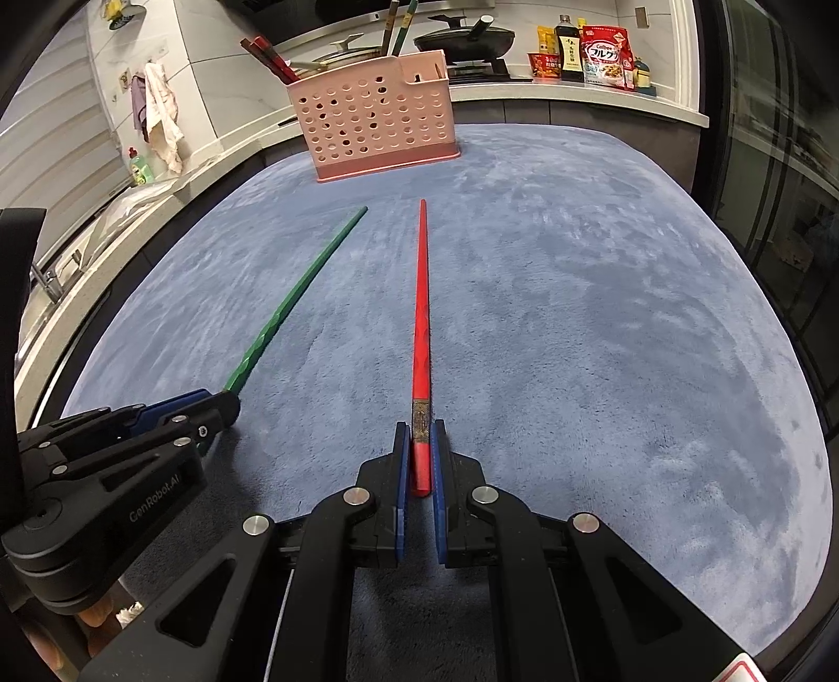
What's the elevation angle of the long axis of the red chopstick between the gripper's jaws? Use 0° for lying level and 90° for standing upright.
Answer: 1 degree
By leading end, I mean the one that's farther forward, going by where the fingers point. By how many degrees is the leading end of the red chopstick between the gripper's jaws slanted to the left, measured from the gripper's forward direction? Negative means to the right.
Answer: -1
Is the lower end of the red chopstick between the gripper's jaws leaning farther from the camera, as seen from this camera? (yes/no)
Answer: no
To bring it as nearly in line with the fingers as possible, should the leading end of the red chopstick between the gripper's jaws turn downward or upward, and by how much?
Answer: turn it 35 degrees downward
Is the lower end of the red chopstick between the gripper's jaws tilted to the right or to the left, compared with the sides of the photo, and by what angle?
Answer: 1 degree to the left
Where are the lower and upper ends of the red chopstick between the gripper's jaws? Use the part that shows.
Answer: x=420, y=496 and x=423, y=199
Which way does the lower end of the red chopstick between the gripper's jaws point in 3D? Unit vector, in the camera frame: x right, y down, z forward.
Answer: (-0.01, 0.74, -0.67)
